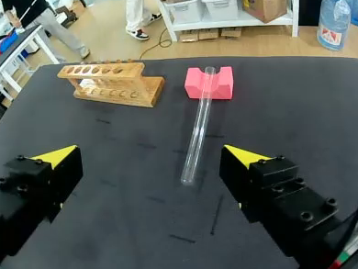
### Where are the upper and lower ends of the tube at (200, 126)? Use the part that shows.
(211, 66) and (186, 185)

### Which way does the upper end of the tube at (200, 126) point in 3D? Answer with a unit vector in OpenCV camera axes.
[0.23, -0.94, 0.26]

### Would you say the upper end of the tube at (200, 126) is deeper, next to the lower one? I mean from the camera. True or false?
true

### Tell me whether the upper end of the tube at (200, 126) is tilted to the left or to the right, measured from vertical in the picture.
right

